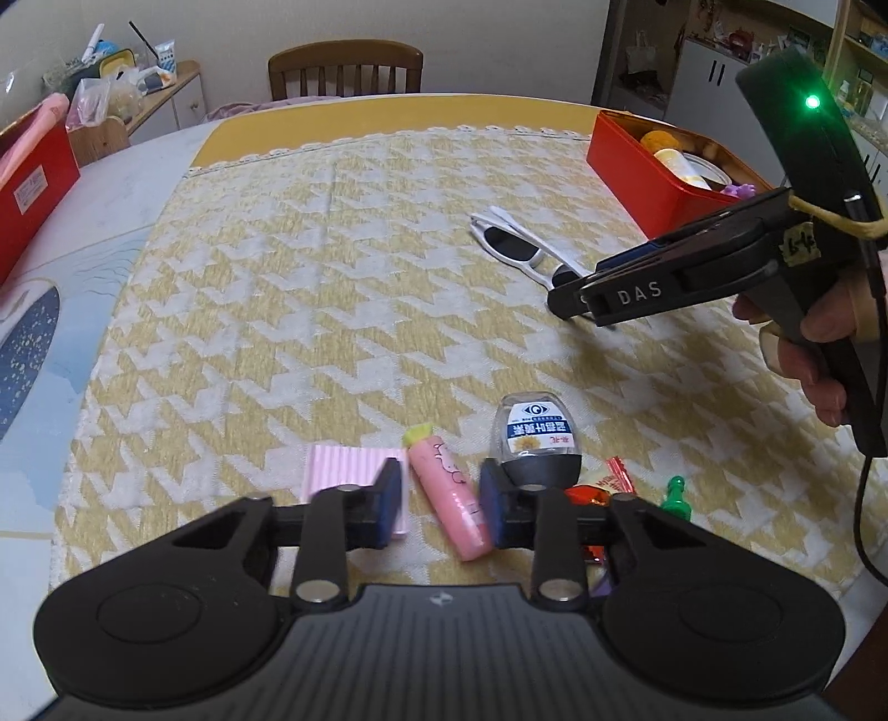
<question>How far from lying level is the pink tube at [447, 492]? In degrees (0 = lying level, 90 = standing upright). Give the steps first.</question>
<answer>Ends: lower [479, 556]; upper [415, 426]
Axis, upper to lower (right, down, forward): [0.42, 0.73, -0.55]
Up: [0.06, -0.62, -0.78]
Result: 0°</answer>
